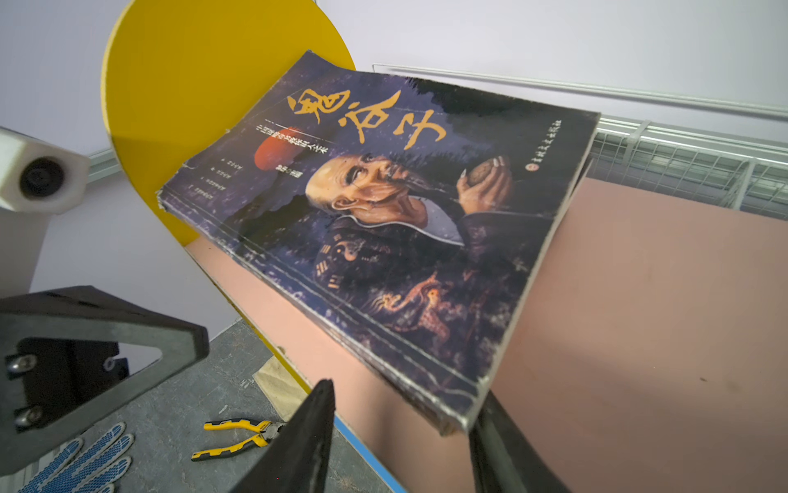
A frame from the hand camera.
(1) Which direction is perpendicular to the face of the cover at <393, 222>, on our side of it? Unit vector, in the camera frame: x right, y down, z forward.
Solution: (-0.22, -0.56, -0.80)
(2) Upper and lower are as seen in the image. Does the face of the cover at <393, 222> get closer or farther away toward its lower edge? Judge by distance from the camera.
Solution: closer
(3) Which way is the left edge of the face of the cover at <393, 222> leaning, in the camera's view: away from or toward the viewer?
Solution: away
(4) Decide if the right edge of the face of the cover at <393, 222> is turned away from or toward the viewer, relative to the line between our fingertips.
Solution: toward
